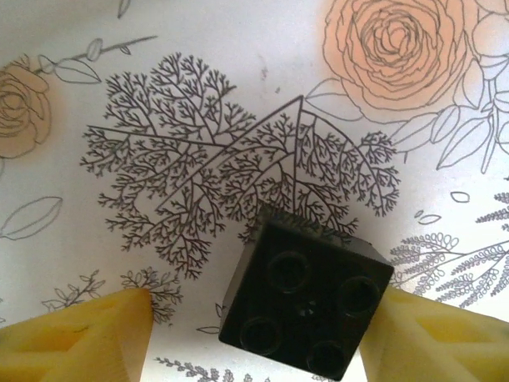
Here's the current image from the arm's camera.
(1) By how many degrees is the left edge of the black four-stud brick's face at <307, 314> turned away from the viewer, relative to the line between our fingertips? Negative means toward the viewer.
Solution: 2
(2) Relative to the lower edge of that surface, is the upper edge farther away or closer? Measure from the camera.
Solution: closer
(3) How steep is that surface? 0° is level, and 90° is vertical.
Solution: 4°
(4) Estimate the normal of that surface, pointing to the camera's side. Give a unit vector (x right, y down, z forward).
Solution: [-0.02, 0.13, -0.99]
